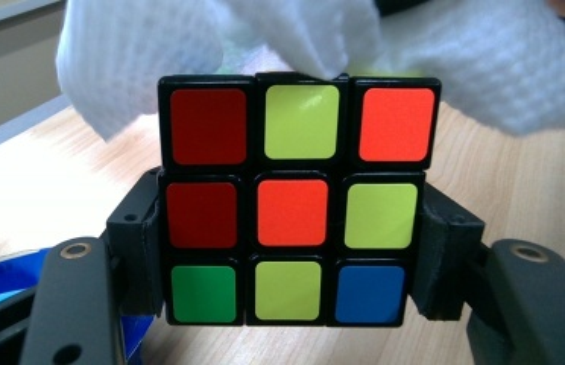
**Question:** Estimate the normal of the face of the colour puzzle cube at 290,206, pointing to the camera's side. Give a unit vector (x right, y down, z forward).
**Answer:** (0.09, 0.22, -0.97)

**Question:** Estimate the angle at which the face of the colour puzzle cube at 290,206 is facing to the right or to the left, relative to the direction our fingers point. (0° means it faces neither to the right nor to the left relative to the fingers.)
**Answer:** to the left by 2°

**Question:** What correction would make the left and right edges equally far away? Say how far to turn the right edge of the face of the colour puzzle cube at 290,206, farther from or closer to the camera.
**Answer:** turn it closer to the camera by 7°

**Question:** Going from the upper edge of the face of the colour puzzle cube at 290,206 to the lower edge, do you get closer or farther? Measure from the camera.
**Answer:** farther

